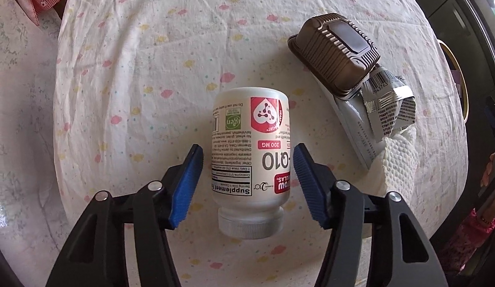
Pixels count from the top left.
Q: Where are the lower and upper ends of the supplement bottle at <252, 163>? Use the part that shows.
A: <253, 239> and <250, 87>
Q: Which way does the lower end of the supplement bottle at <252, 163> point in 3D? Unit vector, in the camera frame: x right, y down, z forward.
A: (0.02, 1.00, 0.02)
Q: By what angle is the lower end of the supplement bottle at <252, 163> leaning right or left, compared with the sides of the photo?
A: 1° right
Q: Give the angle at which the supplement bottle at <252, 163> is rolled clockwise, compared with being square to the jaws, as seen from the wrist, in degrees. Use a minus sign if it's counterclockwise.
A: -1
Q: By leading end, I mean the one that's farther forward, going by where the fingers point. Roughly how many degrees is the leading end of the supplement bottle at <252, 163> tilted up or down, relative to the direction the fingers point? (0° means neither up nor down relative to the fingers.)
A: 63° up
